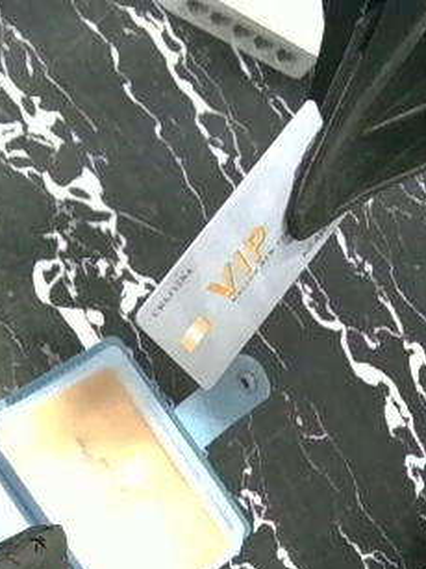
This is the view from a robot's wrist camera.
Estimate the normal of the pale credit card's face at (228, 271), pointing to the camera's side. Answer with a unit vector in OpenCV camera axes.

(0.65, 0.34, -0.68)

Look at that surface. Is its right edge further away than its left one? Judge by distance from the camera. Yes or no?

yes

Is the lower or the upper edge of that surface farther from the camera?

the lower edge

